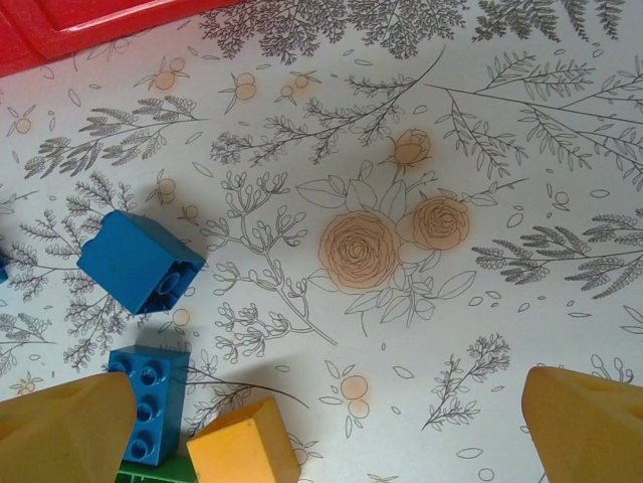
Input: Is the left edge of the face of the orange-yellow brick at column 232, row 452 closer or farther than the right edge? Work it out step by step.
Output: Normal (right, down, forward): [-0.14, -0.12, -0.98]
Result: farther
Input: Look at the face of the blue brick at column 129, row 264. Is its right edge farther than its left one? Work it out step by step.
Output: Normal (right, down, forward): [-0.15, -0.08, -0.99]
Result: no
